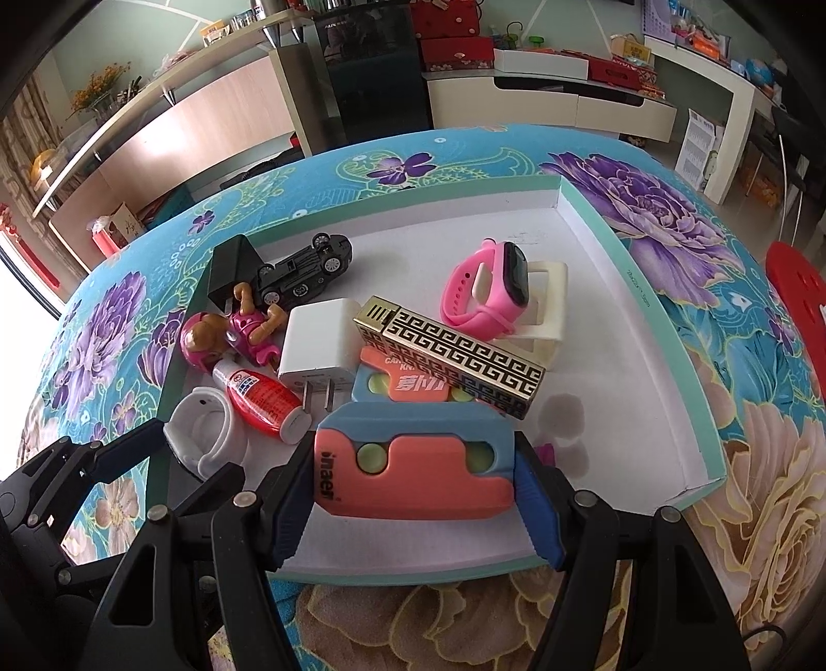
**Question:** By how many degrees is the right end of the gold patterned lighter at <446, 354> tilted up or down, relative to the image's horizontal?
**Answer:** 26° down

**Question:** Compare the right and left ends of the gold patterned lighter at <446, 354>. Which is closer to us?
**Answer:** Right

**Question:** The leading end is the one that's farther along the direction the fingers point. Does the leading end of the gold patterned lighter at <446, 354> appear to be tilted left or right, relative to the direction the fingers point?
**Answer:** Left

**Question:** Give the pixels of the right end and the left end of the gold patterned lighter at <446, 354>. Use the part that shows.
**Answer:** <534, 397> and <357, 311>

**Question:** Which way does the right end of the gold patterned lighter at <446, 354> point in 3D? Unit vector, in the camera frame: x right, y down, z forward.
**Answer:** x=0.83, y=0.40, z=-0.39

